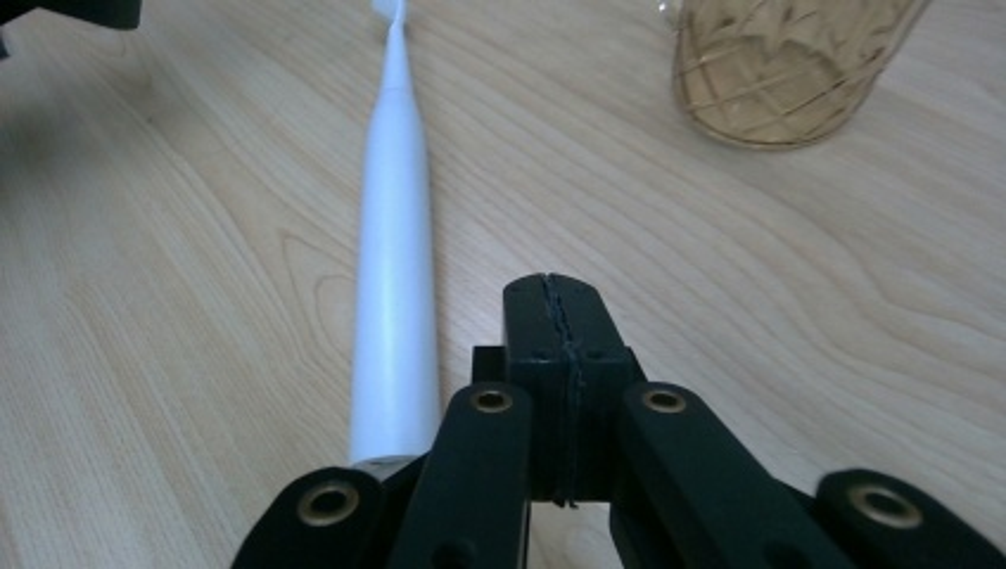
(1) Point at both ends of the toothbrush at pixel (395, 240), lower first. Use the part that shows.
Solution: (392, 464) and (398, 0)
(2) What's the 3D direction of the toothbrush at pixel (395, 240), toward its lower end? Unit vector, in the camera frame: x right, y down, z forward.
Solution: (0.10, 0.86, -0.50)
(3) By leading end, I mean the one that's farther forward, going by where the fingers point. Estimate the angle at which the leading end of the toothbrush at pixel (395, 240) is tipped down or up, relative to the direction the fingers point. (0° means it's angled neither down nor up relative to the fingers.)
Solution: Up by 42 deg.
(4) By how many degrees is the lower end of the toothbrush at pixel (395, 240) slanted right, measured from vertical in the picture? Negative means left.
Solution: -1
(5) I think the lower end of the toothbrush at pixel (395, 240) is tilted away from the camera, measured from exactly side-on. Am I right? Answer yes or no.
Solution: No.
